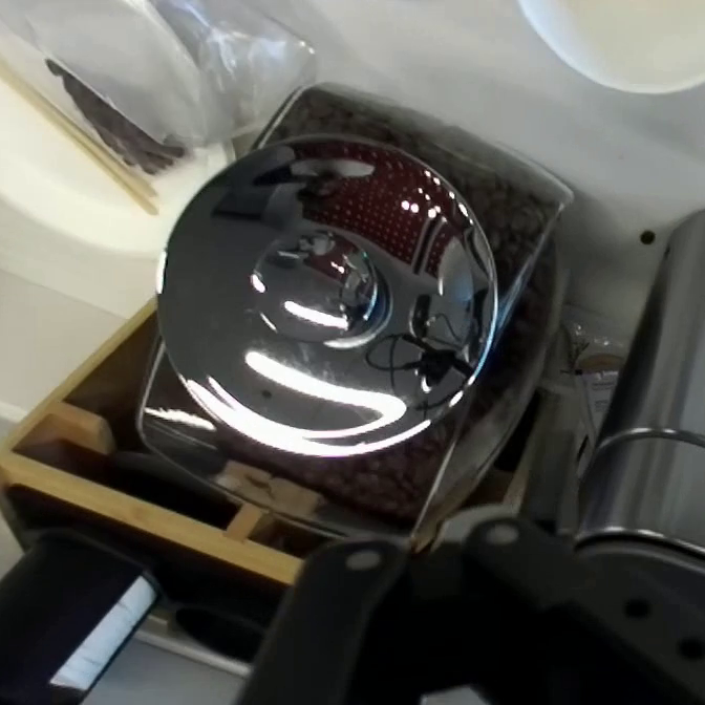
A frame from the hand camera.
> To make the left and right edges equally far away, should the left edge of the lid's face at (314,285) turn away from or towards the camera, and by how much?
turn it towards the camera by 8 degrees
